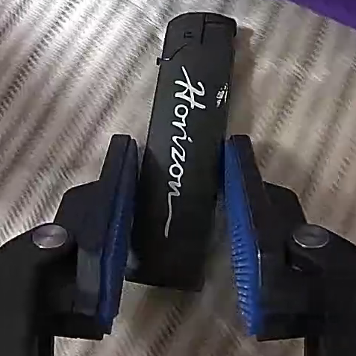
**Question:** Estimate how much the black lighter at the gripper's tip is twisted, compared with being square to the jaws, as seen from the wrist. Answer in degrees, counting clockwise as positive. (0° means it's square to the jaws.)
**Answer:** 11

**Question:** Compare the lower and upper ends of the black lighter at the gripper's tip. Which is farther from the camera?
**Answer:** the upper end

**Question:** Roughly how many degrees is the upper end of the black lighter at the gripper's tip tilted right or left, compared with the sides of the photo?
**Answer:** 8 degrees right

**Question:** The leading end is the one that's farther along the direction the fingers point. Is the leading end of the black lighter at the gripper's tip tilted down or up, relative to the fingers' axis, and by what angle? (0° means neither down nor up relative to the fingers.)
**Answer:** 47 degrees up

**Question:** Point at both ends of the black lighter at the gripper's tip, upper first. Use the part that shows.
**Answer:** (202, 11) and (162, 288)

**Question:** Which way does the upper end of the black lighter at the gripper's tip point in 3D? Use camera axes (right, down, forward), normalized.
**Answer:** (0.14, -0.98, 0.16)

